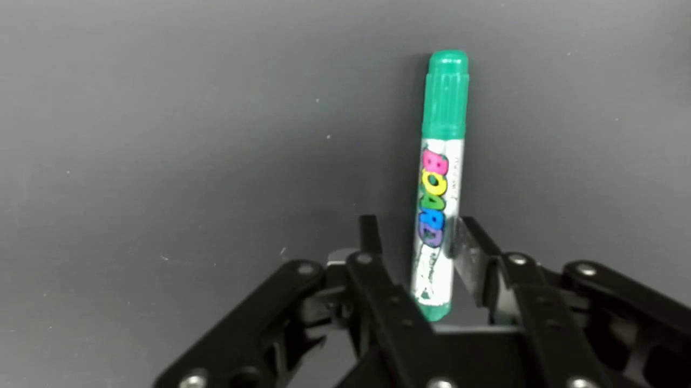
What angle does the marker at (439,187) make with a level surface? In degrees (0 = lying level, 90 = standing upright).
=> 6°.
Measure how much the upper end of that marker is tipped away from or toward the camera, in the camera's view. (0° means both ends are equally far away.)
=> 14° toward the camera.
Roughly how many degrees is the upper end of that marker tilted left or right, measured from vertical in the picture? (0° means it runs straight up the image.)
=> 5° right.
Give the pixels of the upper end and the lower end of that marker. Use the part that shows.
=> (451,50) and (427,320)
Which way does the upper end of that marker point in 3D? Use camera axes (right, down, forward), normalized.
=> x=0.03, y=-0.97, z=-0.24
